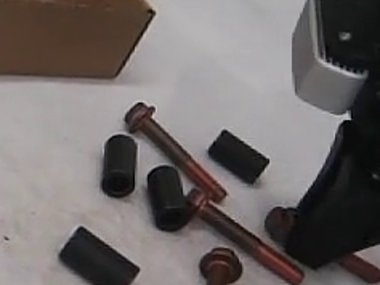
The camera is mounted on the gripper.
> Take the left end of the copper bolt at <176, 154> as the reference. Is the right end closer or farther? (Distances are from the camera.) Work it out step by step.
Ends: right <223, 199>; left <130, 109>
Axis, left to right (right, down, forward): (0.70, 0.67, -0.25)
Result: closer
